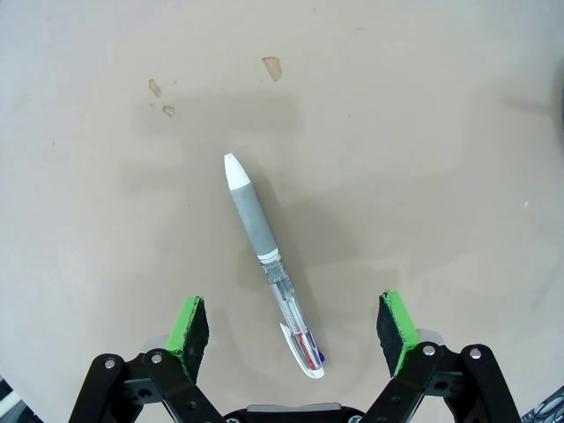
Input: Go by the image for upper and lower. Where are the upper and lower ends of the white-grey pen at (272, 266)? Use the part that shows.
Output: (229, 153) and (317, 378)
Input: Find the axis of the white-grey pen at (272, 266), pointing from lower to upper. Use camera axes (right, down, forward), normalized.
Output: x=-0.32, y=-0.91, z=-0.28
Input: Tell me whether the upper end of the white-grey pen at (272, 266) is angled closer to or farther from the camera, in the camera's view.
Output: Closer to the camera
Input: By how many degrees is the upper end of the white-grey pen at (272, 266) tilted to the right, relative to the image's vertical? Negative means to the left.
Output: -21
